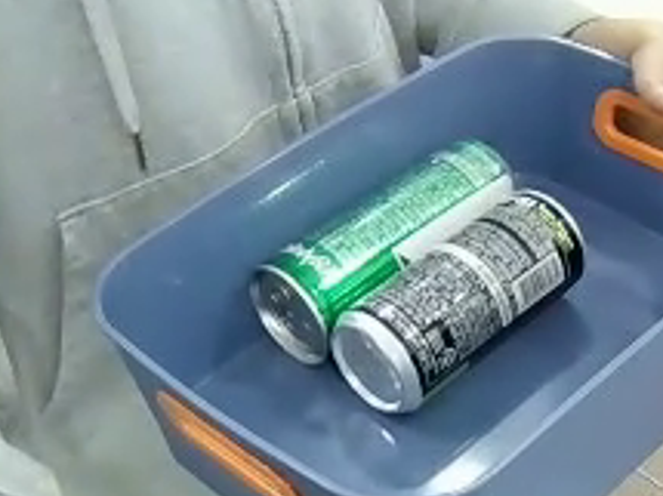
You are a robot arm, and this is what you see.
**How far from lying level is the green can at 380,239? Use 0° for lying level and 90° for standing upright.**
0 deg

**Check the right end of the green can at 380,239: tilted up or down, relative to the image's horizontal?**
Up

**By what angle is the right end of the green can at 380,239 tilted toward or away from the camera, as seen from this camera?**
27 deg away

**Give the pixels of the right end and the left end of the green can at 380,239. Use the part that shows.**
500,156 and 263,326

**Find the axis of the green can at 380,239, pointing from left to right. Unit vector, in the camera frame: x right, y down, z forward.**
x=0.73, y=-0.54, z=0.41

